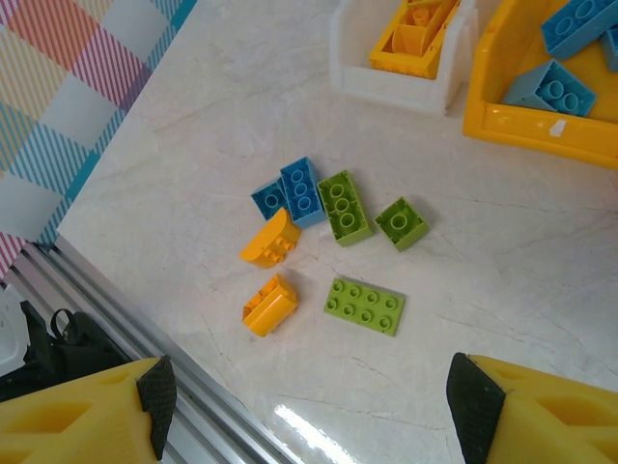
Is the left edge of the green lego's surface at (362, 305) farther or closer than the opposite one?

Farther.

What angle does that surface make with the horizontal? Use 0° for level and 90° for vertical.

1°.

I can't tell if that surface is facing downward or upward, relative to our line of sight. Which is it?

Upward.

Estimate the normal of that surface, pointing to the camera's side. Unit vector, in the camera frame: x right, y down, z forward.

[-0.41, -0.33, -0.85]

